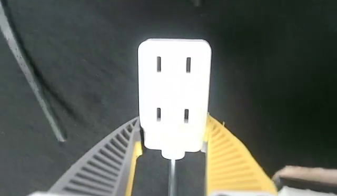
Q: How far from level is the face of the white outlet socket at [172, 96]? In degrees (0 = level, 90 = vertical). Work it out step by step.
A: Normal (right, down, forward): [-0.09, 0.35, -0.93]
Up: [-0.09, 0.34, -0.94]
Result: 1 degree
